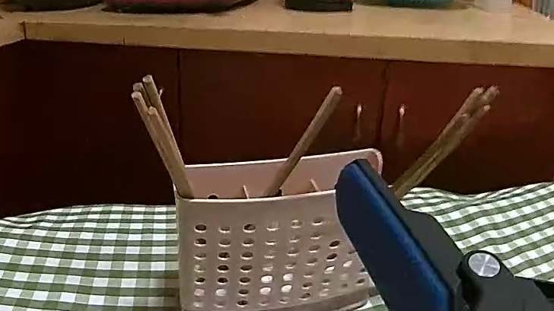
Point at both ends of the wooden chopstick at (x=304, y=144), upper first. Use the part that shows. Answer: (x=340, y=88) and (x=265, y=198)
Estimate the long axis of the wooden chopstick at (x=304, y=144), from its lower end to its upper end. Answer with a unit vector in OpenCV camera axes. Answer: [0.50, -0.74, -0.45]
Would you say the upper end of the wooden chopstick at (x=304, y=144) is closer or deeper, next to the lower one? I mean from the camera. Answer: Closer
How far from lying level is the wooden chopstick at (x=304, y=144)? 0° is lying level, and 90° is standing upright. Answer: 62 deg
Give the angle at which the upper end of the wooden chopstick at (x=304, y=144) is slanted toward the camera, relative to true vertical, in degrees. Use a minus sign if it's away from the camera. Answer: 3
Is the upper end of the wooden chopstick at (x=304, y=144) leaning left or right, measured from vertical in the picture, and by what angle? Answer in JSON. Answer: {"direction": "right", "degrees": 34}
